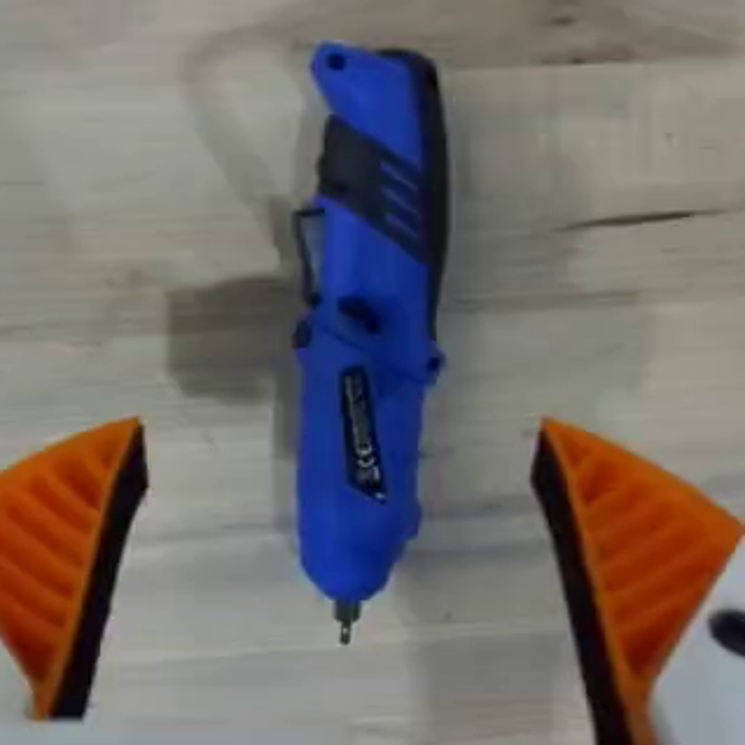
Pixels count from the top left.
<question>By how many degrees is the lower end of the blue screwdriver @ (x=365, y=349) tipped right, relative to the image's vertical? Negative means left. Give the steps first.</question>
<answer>Ends: lower (x=349, y=643); upper (x=382, y=45)
Result: -3</answer>
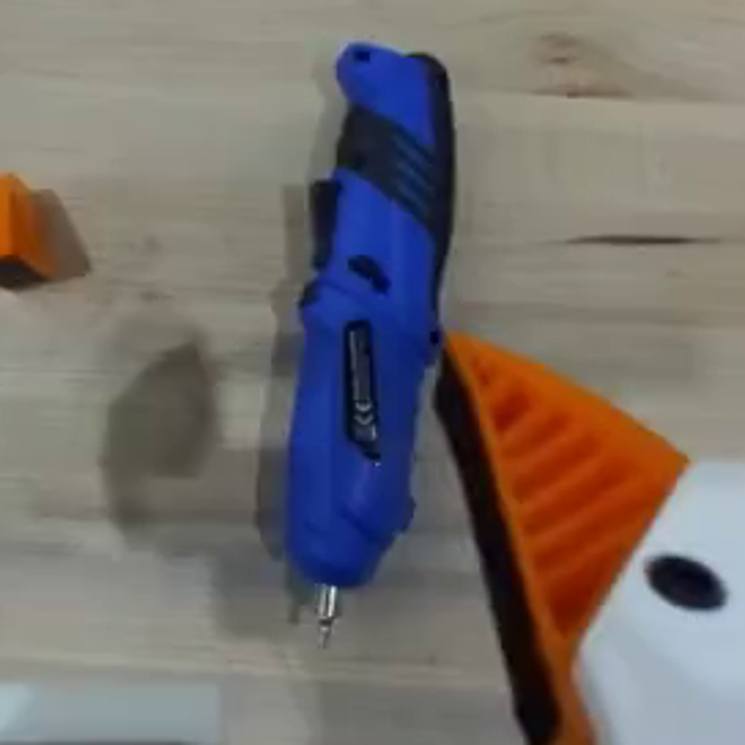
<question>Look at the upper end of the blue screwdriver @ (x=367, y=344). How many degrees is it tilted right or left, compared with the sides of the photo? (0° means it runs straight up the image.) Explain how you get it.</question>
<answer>Ends: upper (x=407, y=47); lower (x=326, y=645)
Result: Right by 8°</answer>
